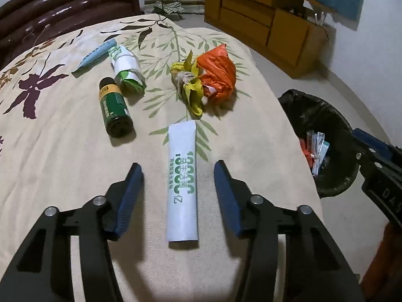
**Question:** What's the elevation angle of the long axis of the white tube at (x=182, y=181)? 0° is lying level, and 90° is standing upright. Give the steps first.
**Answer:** Ends: upper (x=182, y=120); lower (x=182, y=241)
Axis, lower to upper (right, down, forward): (-0.07, -0.83, 0.55)
Up: (0.08, -0.50, -0.86)
Result: 4°

